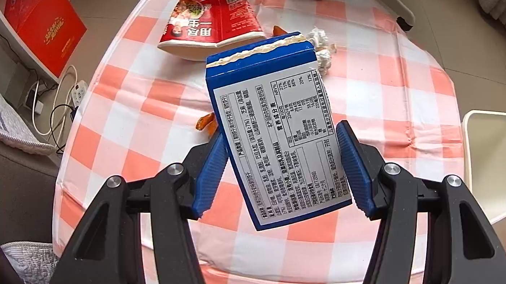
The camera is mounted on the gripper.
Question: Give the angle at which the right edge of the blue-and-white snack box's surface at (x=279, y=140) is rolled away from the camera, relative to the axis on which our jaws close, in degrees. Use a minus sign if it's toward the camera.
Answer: 3

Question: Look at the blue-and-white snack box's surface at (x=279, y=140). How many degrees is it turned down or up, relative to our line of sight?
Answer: 12 degrees down

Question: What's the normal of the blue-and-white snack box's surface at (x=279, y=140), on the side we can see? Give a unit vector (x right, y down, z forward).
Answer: [-0.08, 0.21, -0.98]

